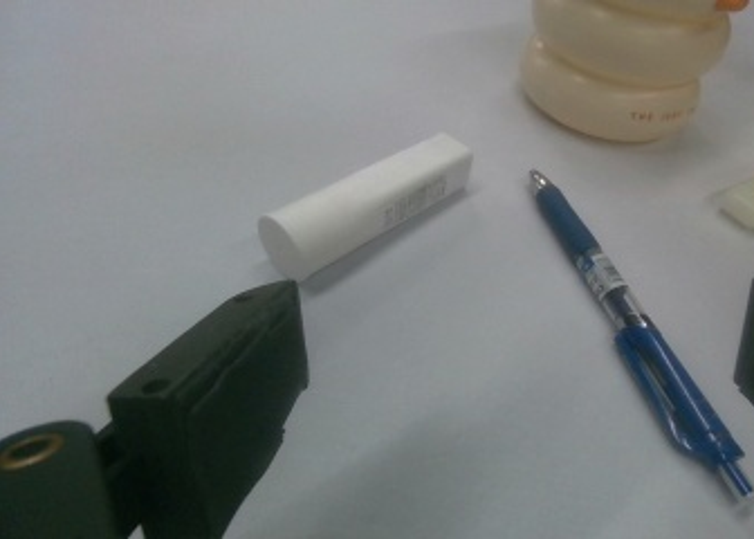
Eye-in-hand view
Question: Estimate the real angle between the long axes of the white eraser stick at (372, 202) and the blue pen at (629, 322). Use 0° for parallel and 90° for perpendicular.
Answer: 58 degrees.

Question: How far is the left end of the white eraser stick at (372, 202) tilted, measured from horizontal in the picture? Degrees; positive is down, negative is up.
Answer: 27

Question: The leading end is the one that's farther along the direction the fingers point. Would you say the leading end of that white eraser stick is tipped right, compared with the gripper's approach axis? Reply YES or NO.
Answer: YES

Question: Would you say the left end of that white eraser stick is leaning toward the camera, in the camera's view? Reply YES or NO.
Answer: YES

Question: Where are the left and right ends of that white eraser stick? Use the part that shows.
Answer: (270, 255) and (470, 151)

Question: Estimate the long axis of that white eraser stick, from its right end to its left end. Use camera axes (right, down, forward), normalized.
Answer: (-0.73, 0.47, -0.49)

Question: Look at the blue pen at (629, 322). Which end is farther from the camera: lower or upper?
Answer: Upper.

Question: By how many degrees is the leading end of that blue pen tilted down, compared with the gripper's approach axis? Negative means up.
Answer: -33

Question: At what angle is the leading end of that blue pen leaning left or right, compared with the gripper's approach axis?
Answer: 22 degrees left.

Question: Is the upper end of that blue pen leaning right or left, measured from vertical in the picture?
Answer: Left.

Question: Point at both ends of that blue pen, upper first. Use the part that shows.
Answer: (531, 171) and (745, 505)

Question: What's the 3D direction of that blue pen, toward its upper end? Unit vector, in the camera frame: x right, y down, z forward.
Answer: (-0.20, -0.73, 0.65)

